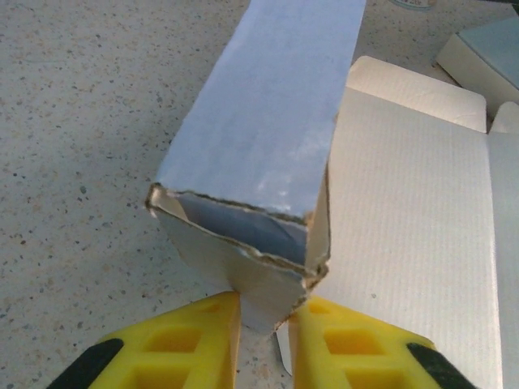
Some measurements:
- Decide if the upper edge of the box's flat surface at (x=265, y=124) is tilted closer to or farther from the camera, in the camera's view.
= farther from the camera
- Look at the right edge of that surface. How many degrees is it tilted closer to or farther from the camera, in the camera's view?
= closer to the camera by 1°
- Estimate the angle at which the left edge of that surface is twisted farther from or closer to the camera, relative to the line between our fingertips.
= 0°
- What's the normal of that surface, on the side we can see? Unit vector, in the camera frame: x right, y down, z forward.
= [-0.03, -0.46, -0.89]
